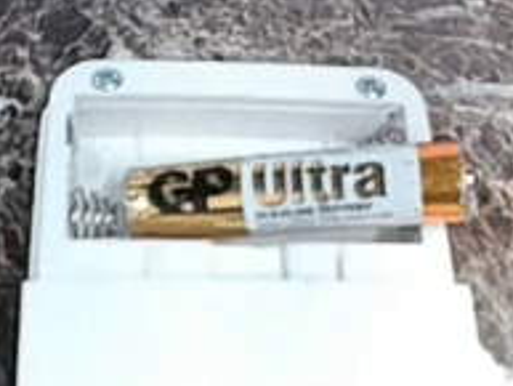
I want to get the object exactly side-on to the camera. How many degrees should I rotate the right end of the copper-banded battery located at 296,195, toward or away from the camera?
turn it 5 degrees away from the camera

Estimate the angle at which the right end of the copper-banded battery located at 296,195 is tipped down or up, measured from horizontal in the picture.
5 degrees up

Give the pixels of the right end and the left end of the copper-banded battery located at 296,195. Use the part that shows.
467,181 and 125,212

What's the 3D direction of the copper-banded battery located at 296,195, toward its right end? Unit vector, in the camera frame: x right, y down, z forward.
[0.99, -0.09, -0.12]

